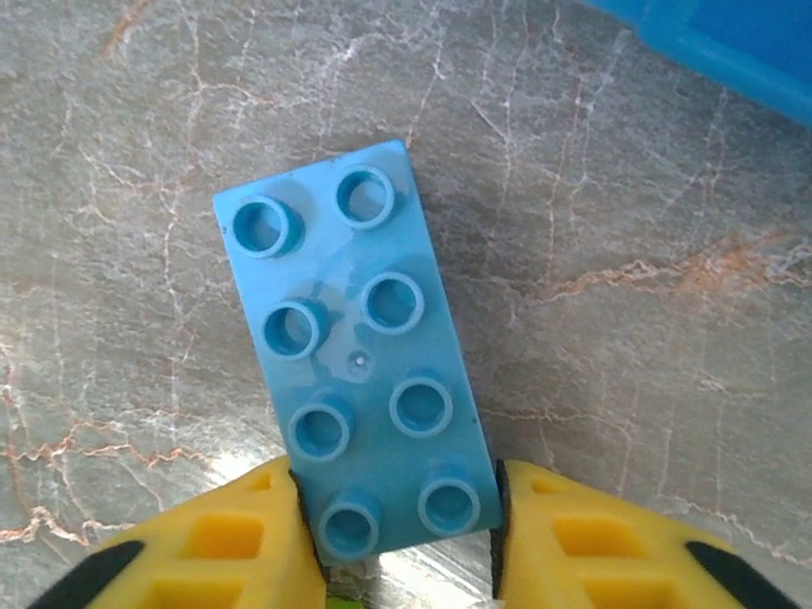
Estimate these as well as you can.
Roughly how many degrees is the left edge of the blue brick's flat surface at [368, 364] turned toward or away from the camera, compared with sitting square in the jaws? 4° away
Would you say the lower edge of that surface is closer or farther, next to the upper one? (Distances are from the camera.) Farther
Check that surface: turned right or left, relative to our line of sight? Left
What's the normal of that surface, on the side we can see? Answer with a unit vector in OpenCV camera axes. (-0.08, 0.10, -0.99)
